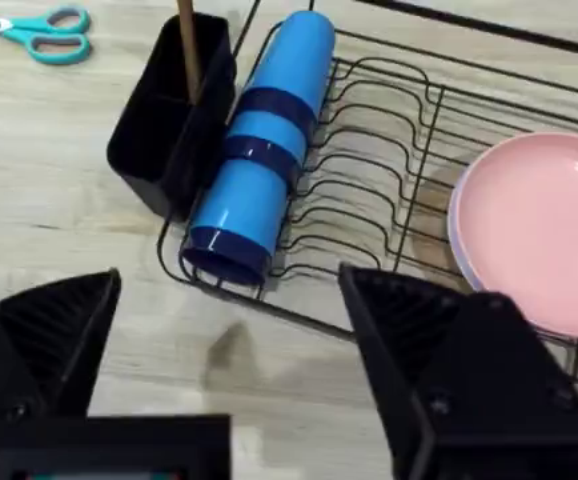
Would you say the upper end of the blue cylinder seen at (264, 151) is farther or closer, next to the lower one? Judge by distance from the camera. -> farther
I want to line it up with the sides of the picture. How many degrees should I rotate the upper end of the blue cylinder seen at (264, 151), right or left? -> turn it left by 20 degrees
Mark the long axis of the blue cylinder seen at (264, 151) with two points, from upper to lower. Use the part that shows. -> (315, 12) and (218, 277)
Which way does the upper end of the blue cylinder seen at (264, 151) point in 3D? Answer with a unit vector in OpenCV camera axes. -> [0.29, -0.90, 0.33]
